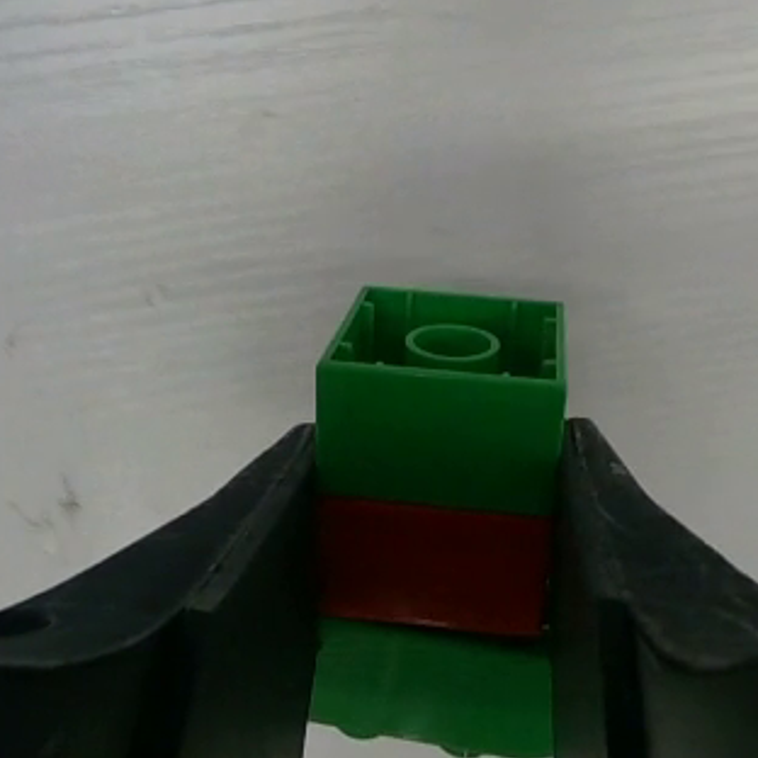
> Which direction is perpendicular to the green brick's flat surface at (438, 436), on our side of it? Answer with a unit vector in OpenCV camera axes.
x=-0.16, y=0.38, z=-0.91
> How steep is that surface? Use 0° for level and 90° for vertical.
12 degrees
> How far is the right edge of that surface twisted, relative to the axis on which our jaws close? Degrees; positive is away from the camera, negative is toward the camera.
-4
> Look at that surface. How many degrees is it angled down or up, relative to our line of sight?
down by 26 degrees
